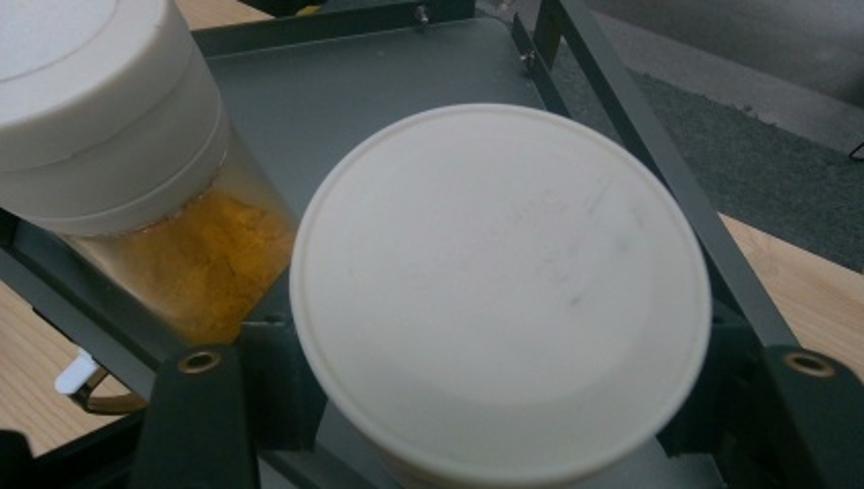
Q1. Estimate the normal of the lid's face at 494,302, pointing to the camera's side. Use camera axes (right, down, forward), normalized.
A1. (0.00, -0.44, -0.90)

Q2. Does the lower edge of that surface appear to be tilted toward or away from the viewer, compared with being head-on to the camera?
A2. toward the viewer

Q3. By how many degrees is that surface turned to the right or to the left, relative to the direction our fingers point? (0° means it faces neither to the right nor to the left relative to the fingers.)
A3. to the left by 1 degree

